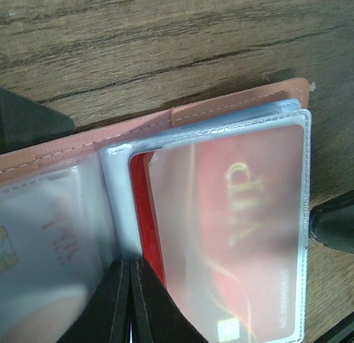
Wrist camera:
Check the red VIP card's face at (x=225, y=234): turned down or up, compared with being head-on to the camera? down
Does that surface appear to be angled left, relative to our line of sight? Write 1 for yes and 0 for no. 0
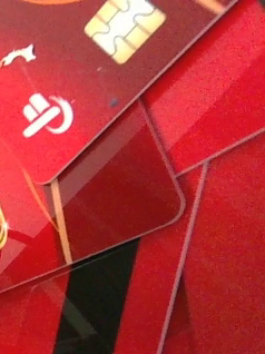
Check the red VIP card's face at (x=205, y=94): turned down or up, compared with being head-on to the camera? up
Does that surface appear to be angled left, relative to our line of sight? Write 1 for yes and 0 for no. 1
